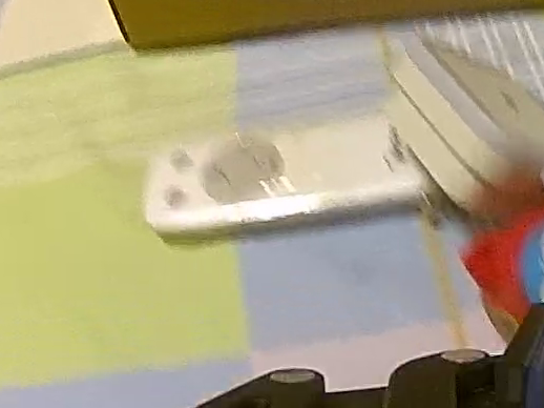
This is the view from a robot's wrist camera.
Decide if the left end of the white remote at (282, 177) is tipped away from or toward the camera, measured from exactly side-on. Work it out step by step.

Ends: left (143, 200); right (422, 154)
Axis, right to left (right, down, forward): (-0.97, 0.16, 0.19)
Result: Away from the camera.

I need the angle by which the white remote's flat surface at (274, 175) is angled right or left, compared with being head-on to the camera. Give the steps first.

Normal (right, down, forward): (-0.25, -0.57, -0.78)
Result: 18 degrees left.

